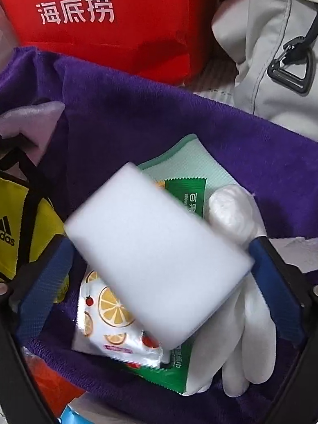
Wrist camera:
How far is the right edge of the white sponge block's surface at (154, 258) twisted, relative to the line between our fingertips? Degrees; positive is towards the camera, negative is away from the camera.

9

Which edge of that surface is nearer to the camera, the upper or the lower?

Lower.

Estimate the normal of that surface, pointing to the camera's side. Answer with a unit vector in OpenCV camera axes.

[-0.16, -0.40, -0.90]

